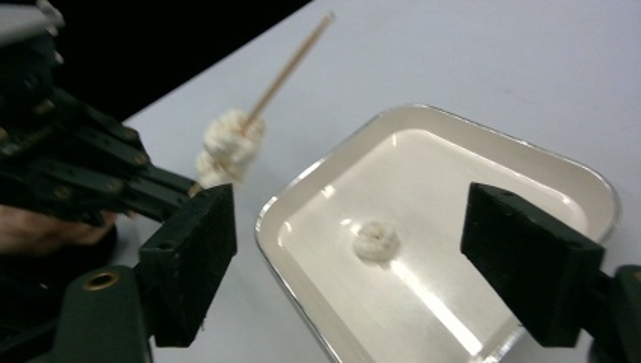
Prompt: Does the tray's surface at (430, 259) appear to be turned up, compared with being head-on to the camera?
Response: Yes.

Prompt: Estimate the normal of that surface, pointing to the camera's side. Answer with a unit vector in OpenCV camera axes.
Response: (-0.36, -0.65, -0.67)

